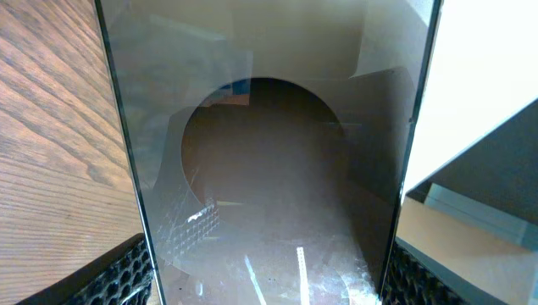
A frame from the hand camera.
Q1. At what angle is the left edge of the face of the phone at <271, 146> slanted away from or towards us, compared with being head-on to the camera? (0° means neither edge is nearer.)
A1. away from us by 2 degrees

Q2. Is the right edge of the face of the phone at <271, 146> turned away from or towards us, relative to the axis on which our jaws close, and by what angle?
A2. towards us by 2 degrees

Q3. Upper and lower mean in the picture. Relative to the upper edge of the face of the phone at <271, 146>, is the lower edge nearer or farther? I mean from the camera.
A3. farther

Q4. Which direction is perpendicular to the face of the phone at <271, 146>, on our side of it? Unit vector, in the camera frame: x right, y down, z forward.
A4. x=-0.04, y=0.35, z=-0.94

